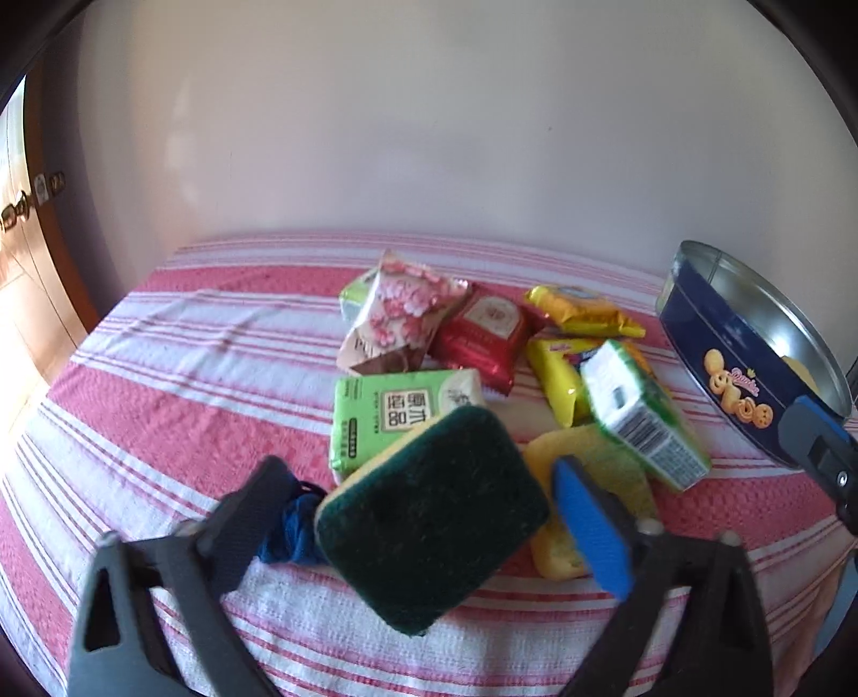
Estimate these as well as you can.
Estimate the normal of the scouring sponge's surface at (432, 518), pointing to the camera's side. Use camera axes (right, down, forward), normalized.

x=0.26, y=-0.27, z=-0.93

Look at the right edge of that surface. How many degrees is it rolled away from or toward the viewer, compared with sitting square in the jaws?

13 deg away from the viewer

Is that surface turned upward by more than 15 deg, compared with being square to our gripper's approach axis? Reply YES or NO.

YES

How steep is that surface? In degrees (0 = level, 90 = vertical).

34 deg

